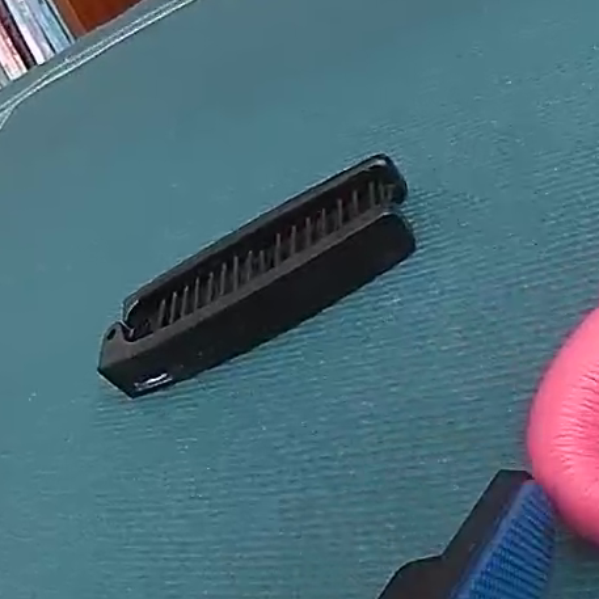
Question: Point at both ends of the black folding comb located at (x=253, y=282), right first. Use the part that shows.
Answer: (x=413, y=198) and (x=100, y=374)

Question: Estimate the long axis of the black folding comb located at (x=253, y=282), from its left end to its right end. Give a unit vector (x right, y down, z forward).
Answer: [0.83, -0.41, -0.37]

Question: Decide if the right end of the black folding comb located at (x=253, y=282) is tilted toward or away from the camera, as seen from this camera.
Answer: toward

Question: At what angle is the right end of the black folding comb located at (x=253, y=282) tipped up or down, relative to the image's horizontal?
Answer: up by 29 degrees

